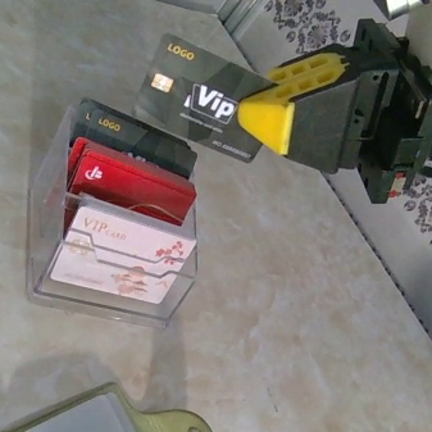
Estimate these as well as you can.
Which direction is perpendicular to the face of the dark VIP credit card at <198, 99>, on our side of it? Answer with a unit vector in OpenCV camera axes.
(0.07, 0.59, -0.80)
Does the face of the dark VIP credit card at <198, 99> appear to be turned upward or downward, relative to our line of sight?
downward
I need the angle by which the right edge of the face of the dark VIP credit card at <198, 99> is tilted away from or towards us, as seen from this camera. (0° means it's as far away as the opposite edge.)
away from us by 3 degrees
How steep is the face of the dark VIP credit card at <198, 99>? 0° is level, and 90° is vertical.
82 degrees
